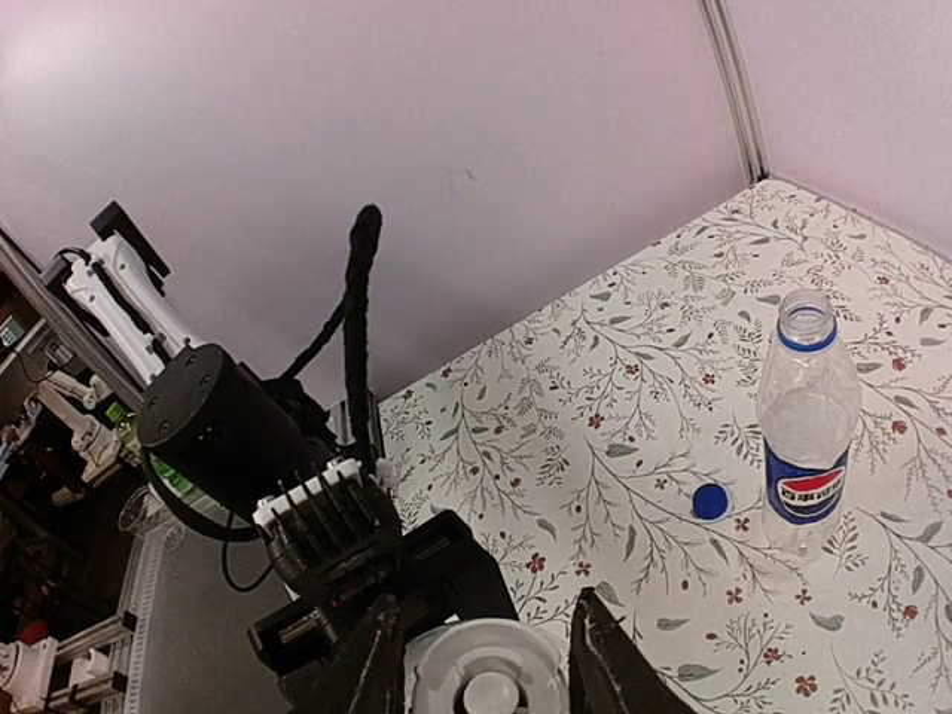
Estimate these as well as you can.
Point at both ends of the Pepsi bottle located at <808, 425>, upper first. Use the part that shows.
<807, 290> and <795, 561>
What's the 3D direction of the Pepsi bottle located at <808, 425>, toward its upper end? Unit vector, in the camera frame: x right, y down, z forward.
(-0.40, -0.77, -0.50)
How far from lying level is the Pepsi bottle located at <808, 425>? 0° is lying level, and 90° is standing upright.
83°
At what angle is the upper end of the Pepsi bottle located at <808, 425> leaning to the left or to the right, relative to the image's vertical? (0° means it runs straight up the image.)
Right by 2°
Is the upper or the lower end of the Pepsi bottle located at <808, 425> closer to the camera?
Upper
